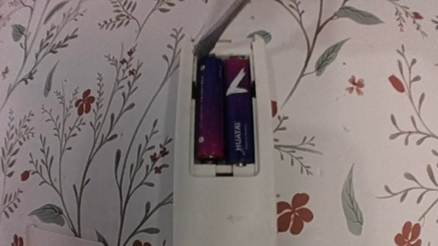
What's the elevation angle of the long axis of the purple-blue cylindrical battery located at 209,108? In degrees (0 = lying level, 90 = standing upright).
7°
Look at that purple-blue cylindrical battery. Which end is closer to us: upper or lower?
the lower end
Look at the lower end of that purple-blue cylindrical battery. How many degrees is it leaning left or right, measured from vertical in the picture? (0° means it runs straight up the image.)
left by 1°
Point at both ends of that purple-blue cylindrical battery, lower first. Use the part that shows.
208,162 and 210,55
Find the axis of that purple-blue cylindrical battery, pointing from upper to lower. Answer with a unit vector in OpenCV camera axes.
x=0.00, y=0.93, z=-0.38
